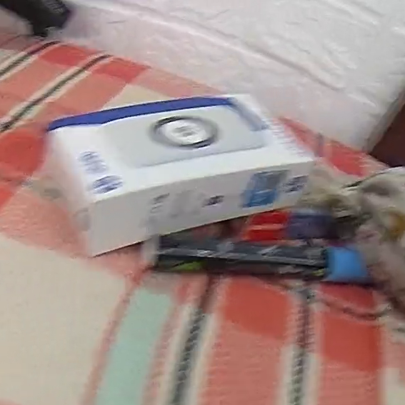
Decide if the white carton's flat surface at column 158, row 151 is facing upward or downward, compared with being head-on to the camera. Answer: upward
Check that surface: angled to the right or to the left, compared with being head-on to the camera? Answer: to the right
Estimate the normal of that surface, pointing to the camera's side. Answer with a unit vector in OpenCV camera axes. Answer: x=0.18, y=-0.77, z=-0.61
